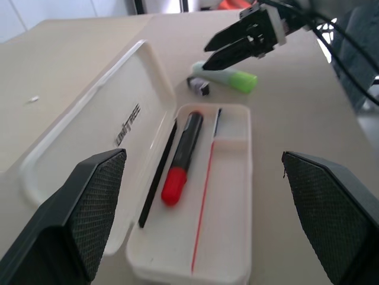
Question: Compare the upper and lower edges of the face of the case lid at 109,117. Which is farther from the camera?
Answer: The upper edge

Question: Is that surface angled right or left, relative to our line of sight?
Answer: Right

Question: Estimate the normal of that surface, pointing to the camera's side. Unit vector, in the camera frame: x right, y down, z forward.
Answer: (0.94, -0.10, -0.33)

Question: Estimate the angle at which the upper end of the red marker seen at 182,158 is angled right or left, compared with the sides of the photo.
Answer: 18 deg right

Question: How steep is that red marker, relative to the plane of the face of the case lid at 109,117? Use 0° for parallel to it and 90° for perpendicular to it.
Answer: 2 deg

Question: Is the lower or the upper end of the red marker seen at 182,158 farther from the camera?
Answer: The upper end

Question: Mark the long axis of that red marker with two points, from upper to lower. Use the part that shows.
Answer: 197,111 and 167,205

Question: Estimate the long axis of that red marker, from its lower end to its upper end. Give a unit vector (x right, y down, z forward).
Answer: (0.22, -0.69, 0.69)

